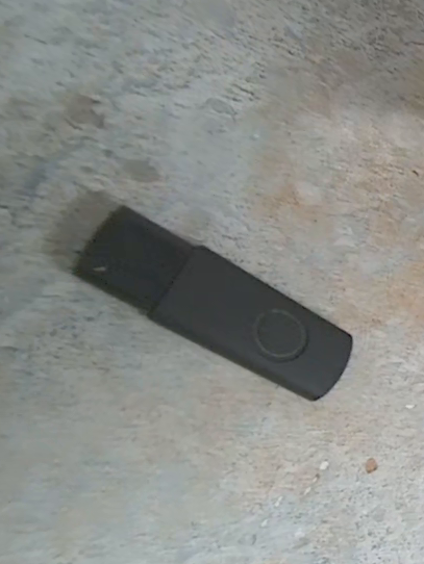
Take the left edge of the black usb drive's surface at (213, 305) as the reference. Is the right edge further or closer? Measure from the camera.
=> further
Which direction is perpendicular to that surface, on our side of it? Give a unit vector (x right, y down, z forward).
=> x=0.25, y=-0.14, z=-0.96
